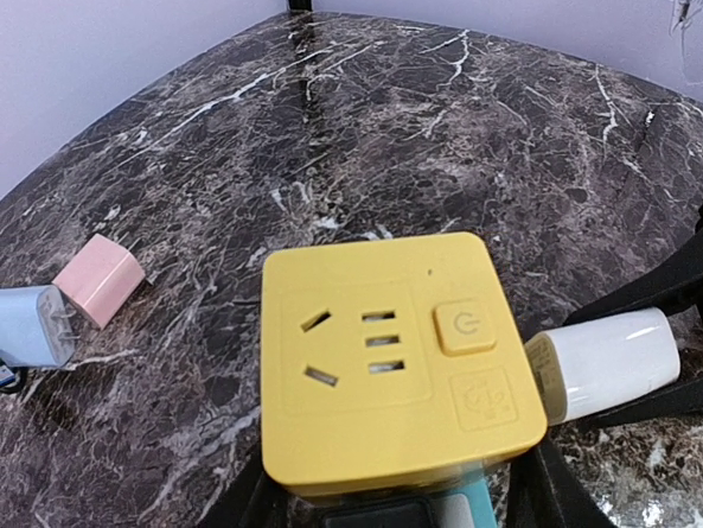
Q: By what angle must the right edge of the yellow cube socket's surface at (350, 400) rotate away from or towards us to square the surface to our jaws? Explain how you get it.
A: Normal (right, down, forward): (-0.04, -0.61, -0.79)
Line between the fingertips: (1.00, -0.02, -0.06)
Result: turn it 1 degree towards us
